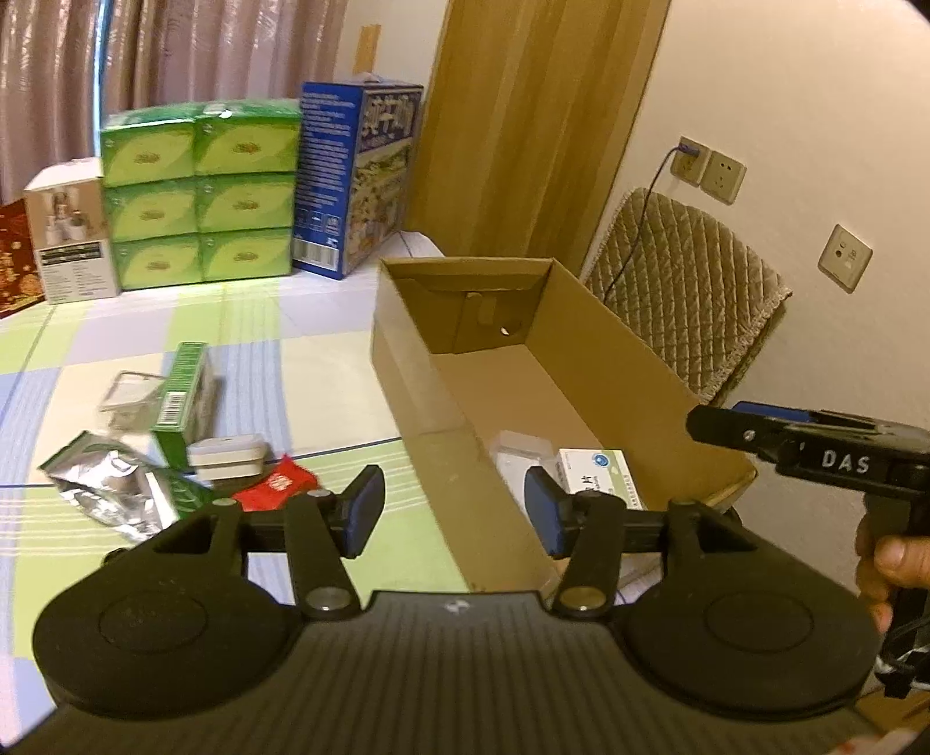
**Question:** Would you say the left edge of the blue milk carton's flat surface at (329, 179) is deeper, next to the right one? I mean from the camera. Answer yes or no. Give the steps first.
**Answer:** Normal (right, down, forward): [-0.19, 0.60, -0.77]
Result: Yes

